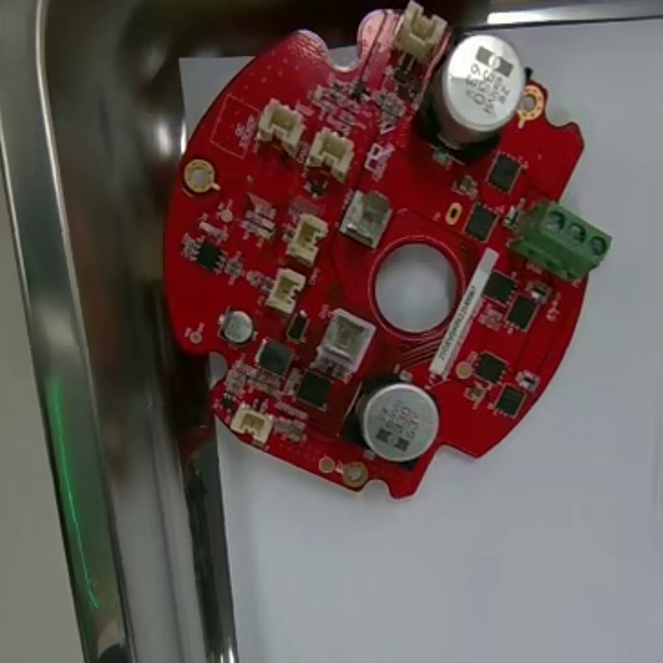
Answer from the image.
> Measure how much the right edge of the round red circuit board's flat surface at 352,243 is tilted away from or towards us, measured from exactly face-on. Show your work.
Normal (right, down, forward): x=0.11, y=-0.02, z=-0.99
Result: Away by 8 degrees.
